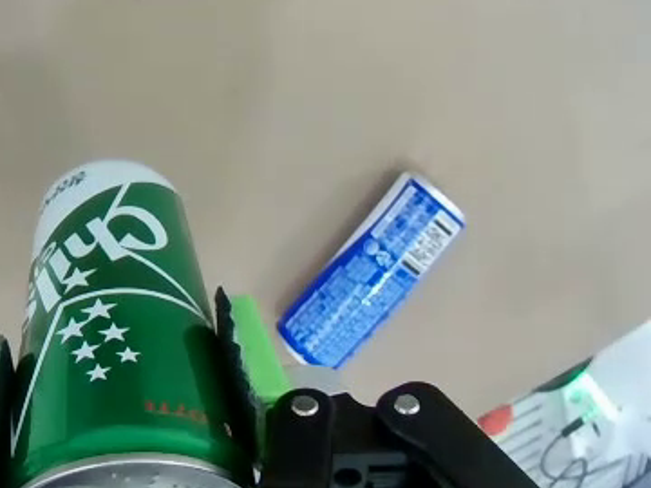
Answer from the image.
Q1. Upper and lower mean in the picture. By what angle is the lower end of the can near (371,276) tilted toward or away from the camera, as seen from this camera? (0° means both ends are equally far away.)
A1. 3° away

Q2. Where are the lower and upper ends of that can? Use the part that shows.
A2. (299,358) and (440,190)

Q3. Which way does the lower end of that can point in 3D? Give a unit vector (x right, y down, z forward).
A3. [-0.64, 0.76, 0.07]

